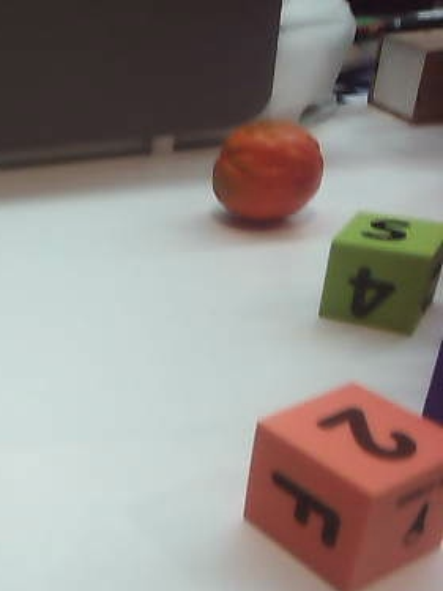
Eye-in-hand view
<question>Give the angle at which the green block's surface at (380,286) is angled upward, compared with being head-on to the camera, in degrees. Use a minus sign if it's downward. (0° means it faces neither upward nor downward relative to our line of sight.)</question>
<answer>-25</answer>
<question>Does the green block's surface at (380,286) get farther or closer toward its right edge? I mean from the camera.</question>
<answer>closer</answer>
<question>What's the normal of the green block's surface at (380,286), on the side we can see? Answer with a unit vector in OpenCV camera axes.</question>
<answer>[-0.42, 0.42, -0.80]</answer>
